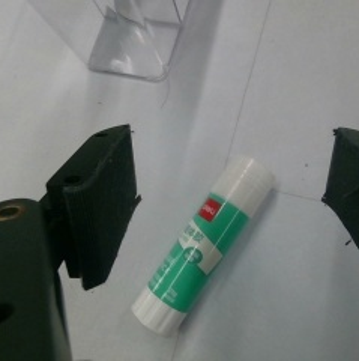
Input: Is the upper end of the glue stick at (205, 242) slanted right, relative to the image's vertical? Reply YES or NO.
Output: YES
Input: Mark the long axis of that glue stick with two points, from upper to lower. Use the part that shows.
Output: (259, 163) and (146, 328)
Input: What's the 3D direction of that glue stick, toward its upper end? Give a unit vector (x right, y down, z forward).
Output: x=0.58, y=-0.81, z=0.08
